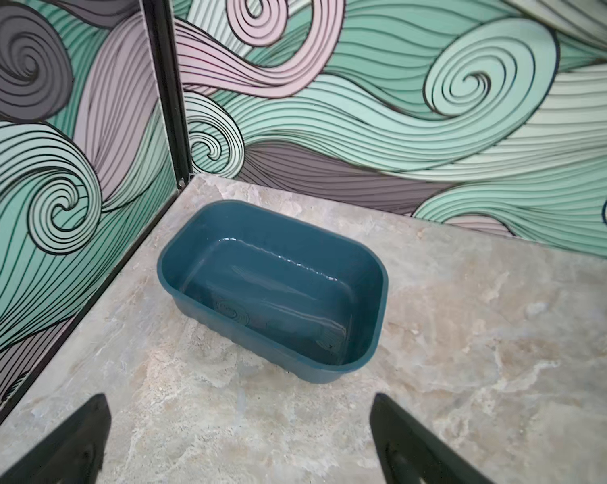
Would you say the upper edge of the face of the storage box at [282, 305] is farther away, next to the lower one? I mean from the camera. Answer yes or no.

yes

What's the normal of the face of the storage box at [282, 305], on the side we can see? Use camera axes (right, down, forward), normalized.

x=0.17, y=-0.69, z=-0.70

